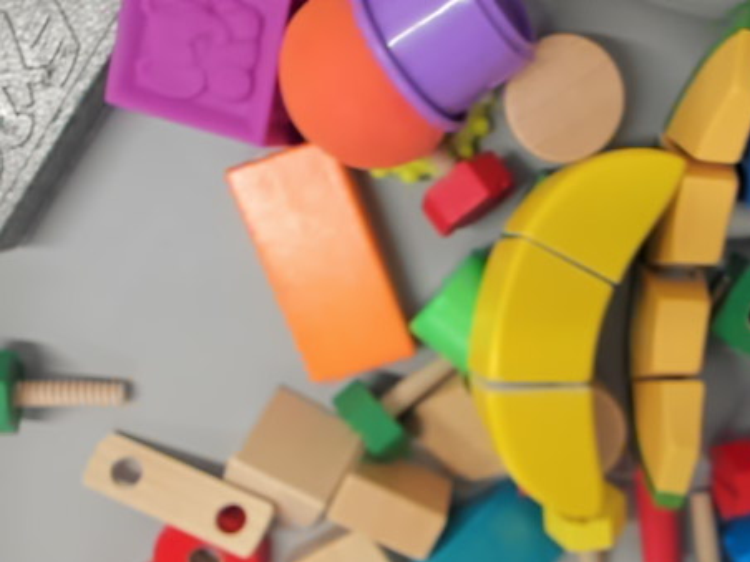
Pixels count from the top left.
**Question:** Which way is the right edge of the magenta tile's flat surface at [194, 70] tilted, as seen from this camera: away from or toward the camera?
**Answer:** Toward

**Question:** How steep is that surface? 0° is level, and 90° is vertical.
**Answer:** 4°

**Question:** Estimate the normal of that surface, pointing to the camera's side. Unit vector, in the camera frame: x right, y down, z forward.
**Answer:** (-0.15, 0.09, -0.99)

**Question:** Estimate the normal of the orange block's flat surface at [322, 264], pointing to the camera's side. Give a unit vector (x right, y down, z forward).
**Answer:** (-0.14, 0.17, -0.97)

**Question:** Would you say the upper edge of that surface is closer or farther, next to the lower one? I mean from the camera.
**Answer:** Closer

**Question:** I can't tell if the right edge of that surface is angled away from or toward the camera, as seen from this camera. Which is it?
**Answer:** Toward

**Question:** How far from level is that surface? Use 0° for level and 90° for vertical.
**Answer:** 2°

